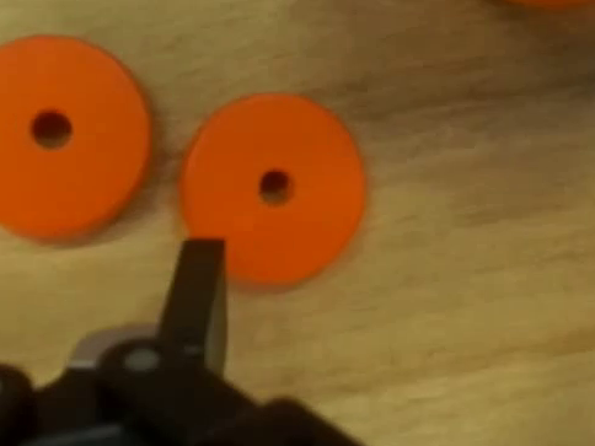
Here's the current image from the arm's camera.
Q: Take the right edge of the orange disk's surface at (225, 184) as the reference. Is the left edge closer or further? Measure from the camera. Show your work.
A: Normal (right, down, forward): x=0.23, y=0.01, z=-0.97
Result: closer
